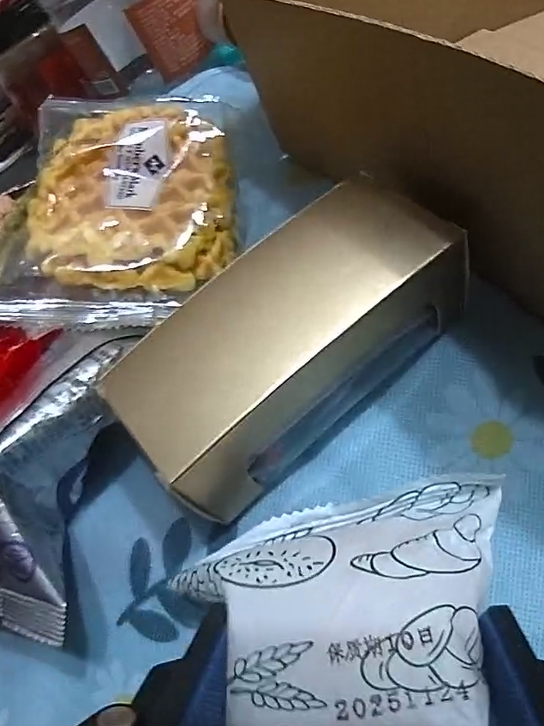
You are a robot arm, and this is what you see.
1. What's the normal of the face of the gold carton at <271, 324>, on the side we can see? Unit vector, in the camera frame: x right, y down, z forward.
x=-0.31, y=-0.49, z=-0.82
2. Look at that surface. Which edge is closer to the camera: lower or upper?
Lower
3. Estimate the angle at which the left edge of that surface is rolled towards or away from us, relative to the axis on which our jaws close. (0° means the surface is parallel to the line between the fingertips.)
Away by 9°
